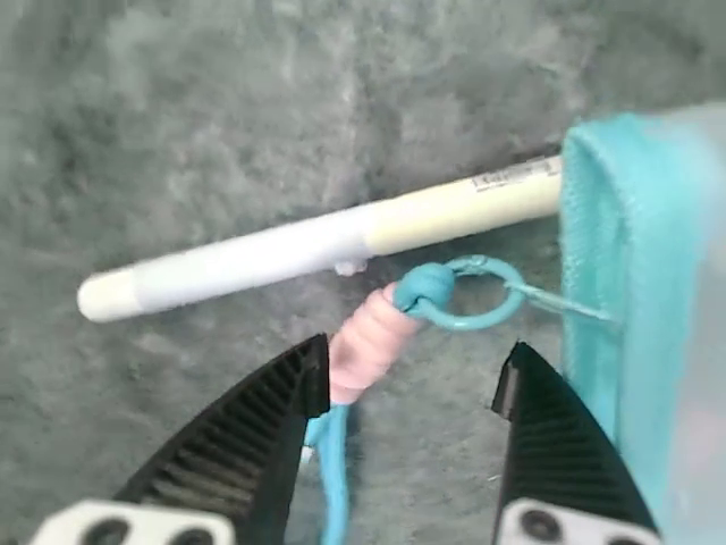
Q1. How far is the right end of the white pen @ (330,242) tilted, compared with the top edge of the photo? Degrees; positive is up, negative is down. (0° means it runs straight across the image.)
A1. 15

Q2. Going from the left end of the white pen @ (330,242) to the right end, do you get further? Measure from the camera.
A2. No.

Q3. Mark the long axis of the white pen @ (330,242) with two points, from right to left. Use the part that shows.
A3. (565,180) and (78,307)

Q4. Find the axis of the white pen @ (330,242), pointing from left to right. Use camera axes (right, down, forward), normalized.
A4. (0.96, -0.24, -0.17)

